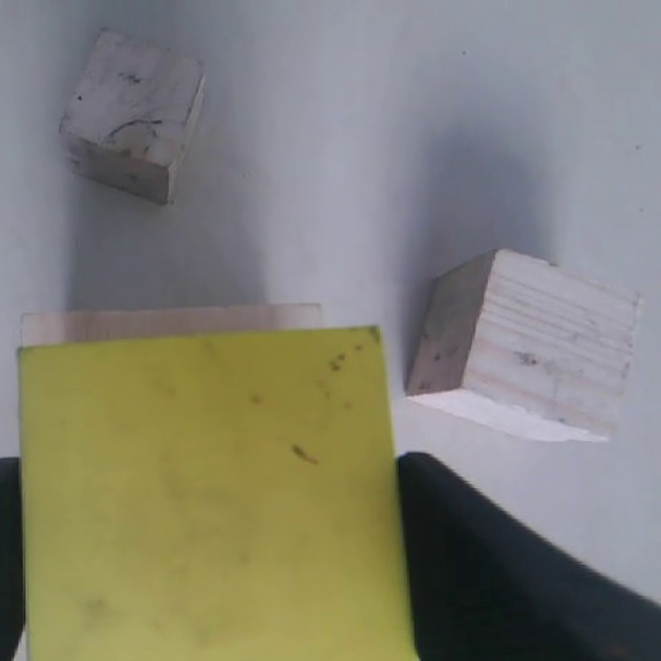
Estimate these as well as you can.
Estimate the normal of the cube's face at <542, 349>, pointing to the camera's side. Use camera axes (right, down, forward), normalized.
(0.23, -0.15, -0.96)
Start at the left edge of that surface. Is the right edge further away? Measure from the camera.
Yes.
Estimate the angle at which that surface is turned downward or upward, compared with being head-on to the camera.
8 degrees up.
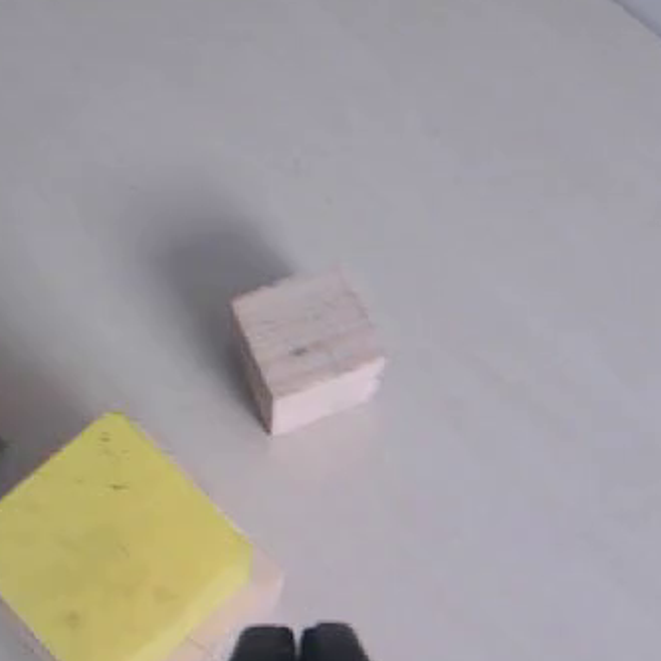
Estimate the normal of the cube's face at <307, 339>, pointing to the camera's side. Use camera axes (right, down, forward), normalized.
(0.06, -0.40, -0.92)
